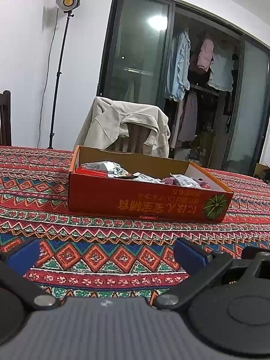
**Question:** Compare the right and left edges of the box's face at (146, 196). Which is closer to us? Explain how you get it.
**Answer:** Normal (right, down, forward): (0.18, 0.40, -0.90)
Result: the left edge

